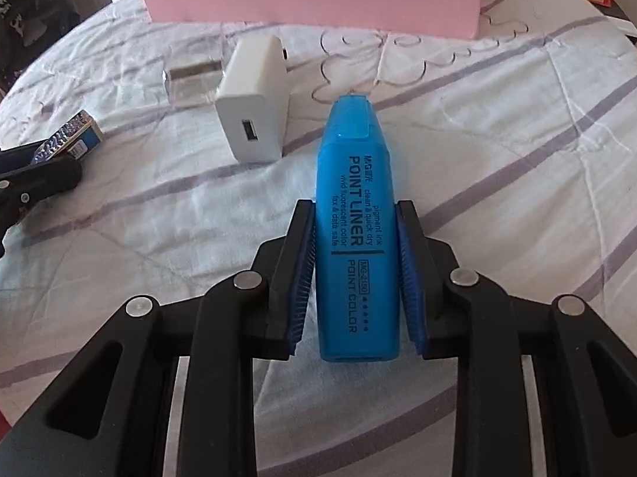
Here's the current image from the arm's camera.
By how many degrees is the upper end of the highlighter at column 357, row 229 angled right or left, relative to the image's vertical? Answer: 2 deg left
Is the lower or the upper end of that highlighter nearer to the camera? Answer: lower
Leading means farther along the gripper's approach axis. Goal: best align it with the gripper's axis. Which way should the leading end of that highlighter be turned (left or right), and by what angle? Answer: turn it 1 deg right
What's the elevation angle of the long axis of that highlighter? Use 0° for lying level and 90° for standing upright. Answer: 7 deg
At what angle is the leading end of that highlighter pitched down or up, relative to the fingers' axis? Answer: 33 deg up
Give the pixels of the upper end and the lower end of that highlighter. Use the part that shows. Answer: column 353, row 95 and column 361, row 361
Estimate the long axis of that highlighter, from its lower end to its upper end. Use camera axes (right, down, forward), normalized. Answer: x=0.03, y=-0.92, z=0.39
